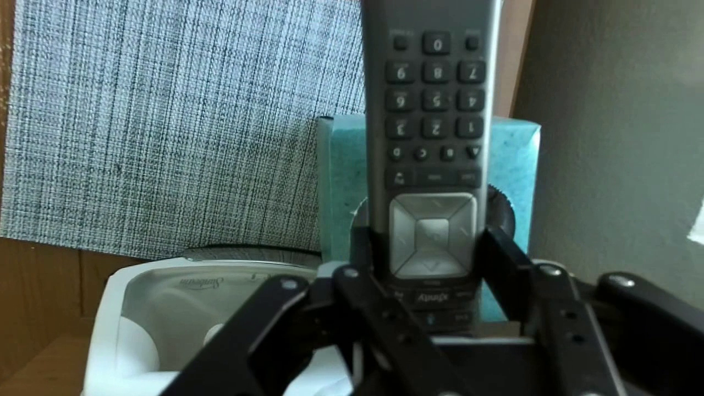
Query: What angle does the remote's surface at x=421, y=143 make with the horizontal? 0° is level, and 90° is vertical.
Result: 7 degrees
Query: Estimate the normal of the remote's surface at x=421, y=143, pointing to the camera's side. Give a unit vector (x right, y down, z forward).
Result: x=0.03, y=0.22, z=-0.98
